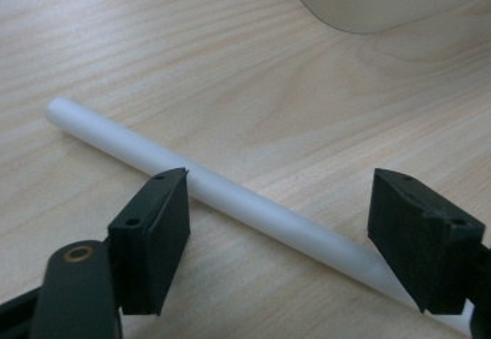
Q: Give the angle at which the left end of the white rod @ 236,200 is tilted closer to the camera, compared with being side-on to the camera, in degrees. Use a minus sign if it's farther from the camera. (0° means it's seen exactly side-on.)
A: -8
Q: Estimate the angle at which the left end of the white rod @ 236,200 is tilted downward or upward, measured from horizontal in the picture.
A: 27 deg up
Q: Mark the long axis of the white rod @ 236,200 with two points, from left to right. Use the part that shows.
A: 48,103 and 422,295
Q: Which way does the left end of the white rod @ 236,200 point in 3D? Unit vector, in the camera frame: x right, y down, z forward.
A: x=-0.89, y=-0.45, z=0.12
